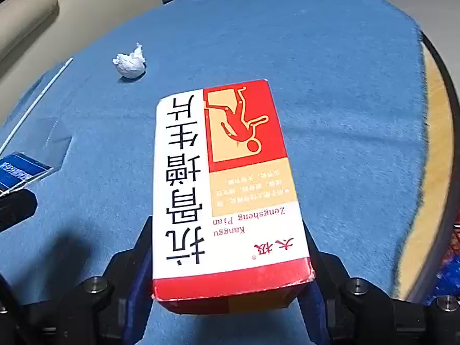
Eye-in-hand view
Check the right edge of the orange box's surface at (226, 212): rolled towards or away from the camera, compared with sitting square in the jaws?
towards

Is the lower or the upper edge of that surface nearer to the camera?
lower

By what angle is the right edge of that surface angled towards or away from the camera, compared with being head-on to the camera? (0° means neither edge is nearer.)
towards by 9 deg

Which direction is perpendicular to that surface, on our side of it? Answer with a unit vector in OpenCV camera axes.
[-0.13, -0.52, -0.85]

